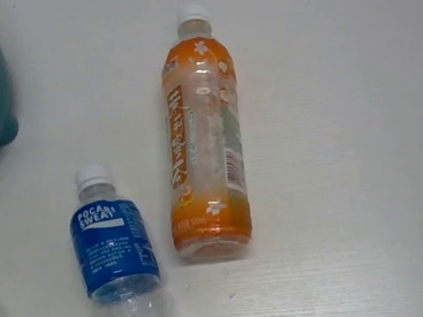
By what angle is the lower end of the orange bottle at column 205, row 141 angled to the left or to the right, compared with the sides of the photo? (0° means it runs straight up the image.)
4° right
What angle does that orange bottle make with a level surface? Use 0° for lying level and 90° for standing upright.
1°
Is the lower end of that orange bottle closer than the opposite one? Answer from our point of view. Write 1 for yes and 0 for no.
1
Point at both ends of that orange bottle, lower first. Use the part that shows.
column 214, row 259 and column 194, row 5
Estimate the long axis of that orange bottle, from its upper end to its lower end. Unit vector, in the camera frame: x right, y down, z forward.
x=0.08, y=0.89, z=-0.44
